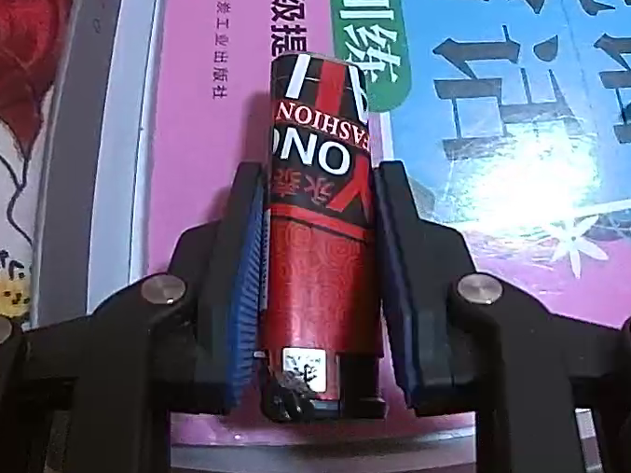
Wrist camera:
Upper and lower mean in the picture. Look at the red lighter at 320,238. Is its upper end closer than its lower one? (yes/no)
No.
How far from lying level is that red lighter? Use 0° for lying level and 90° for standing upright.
6°.
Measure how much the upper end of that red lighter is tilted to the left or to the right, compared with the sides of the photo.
0°.
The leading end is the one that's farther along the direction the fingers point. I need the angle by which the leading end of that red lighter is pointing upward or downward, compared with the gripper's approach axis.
Upward by 38°.
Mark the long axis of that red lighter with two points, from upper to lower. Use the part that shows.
319,53 and 321,422
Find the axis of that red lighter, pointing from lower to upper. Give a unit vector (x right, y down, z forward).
(0.00, -0.96, 0.27)
